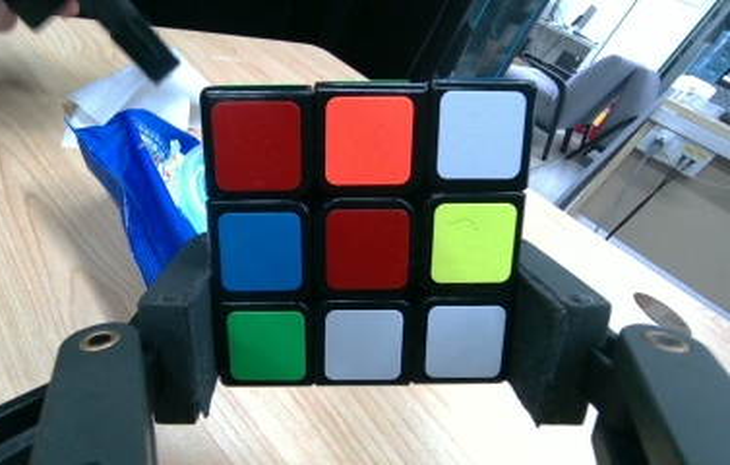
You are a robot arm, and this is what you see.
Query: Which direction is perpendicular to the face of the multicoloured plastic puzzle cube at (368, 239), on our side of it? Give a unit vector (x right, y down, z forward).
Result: (0.09, 0.21, -0.97)
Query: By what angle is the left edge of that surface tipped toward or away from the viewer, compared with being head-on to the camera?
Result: Toward the viewer by 6°
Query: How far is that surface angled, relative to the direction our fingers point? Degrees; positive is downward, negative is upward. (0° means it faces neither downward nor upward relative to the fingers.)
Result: -6
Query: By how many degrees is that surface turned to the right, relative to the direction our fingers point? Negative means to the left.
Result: -1
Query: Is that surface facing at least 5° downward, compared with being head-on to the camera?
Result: Yep
